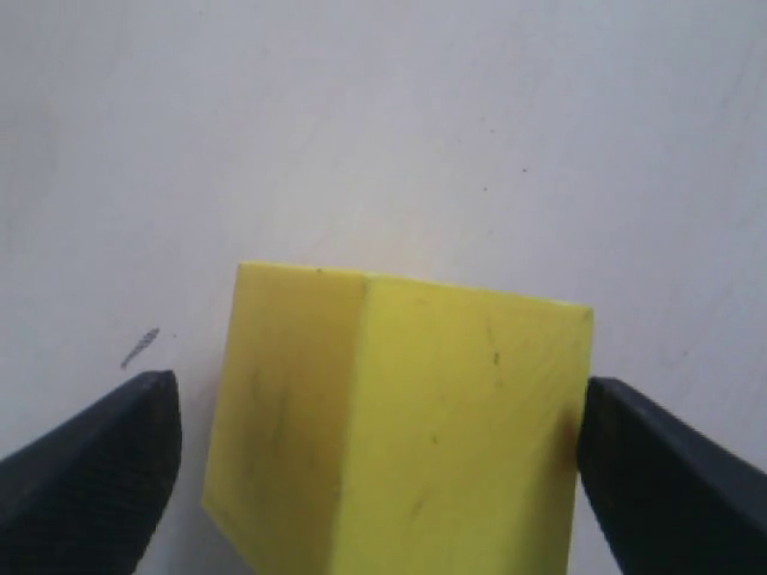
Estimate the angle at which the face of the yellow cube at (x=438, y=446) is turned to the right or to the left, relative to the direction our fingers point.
36 degrees to the right
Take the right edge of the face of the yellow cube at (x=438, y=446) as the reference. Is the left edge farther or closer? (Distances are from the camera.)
closer
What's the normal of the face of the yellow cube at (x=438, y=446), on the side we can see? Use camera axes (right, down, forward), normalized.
x=0.56, y=0.02, z=-0.83
